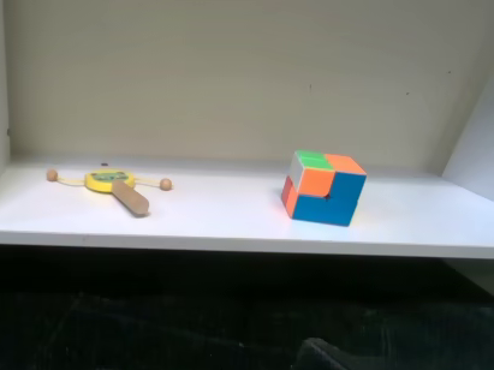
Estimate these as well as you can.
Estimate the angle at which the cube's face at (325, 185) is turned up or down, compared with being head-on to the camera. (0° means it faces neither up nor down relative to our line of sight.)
Down by 24°.
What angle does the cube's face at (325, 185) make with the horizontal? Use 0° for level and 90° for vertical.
88°.
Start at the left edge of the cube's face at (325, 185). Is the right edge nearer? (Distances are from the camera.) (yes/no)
No.
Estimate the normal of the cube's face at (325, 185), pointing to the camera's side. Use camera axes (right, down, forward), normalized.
[0.10, 0.39, -0.91]
